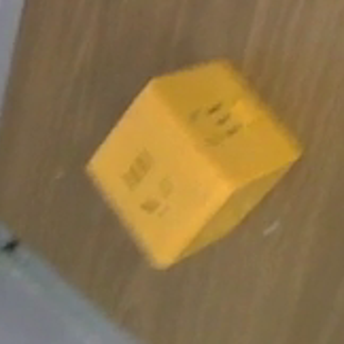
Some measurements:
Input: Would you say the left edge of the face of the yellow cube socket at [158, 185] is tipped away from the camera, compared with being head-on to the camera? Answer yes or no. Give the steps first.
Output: Normal (right, down, forward): (-0.58, 0.25, -0.77)
Result: Yes.
